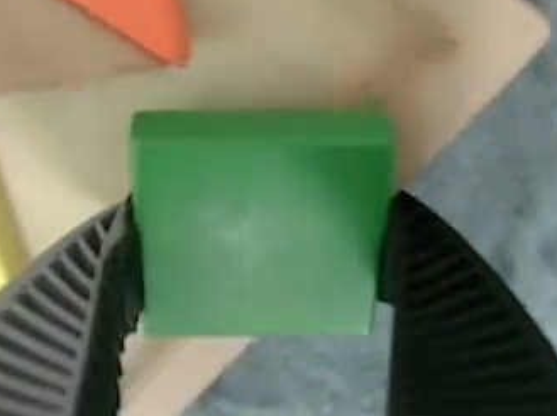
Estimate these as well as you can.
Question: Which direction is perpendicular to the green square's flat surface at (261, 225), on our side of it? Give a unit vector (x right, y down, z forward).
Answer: x=0.05, y=0.56, z=-0.83

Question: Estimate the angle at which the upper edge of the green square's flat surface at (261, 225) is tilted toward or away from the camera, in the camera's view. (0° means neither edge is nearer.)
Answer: 35 degrees toward the camera

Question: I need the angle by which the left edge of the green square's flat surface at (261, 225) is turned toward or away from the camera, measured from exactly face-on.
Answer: 2 degrees toward the camera

